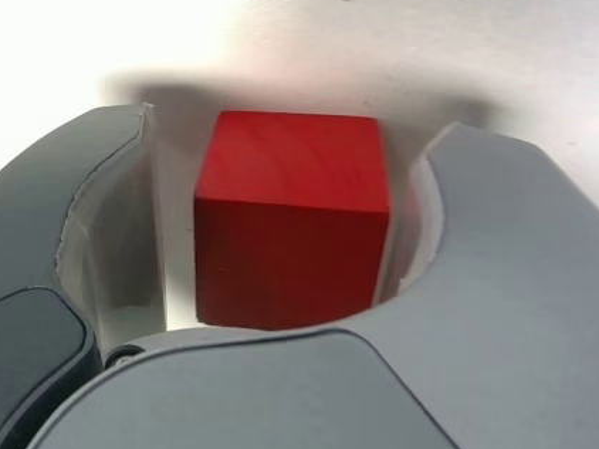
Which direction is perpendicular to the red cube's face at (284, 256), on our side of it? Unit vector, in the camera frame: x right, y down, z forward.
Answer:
(-0.03, 0.55, -0.83)
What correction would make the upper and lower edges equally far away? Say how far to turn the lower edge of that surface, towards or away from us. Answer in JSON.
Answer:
{"turn": "towards", "degrees": 37}
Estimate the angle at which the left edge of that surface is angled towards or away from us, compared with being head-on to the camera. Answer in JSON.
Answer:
{"direction": "away", "degrees": 4}
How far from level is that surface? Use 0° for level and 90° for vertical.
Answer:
6 degrees
